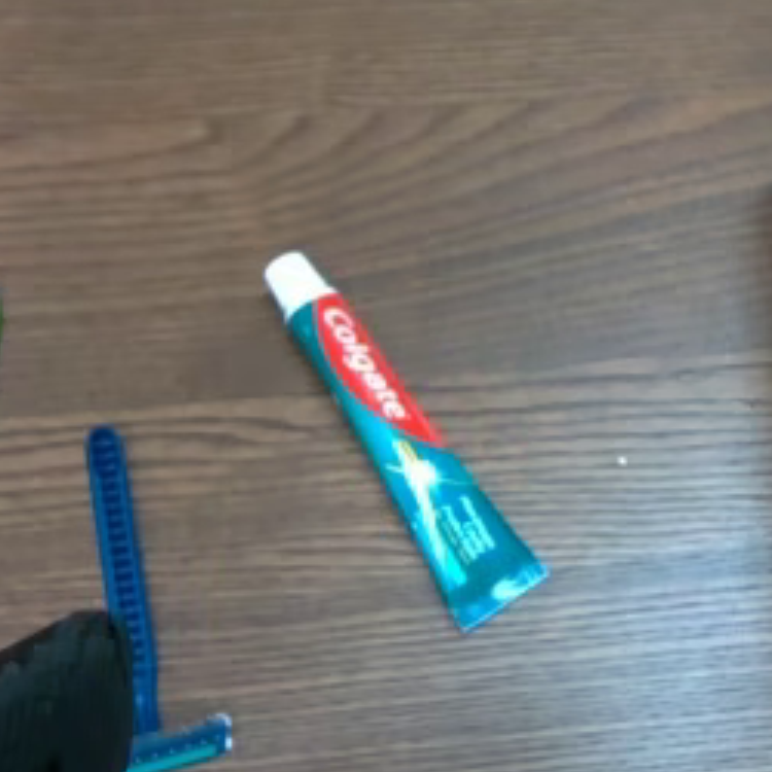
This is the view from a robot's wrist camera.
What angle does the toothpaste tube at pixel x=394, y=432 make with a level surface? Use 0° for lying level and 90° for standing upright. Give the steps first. Ends: lower x=508, y=604; upper x=280, y=257
Axis, upper to lower (right, down, forward): x=0.52, y=0.79, z=-0.32
Up: x=-0.15, y=-0.36, z=-0.92
Result: 4°
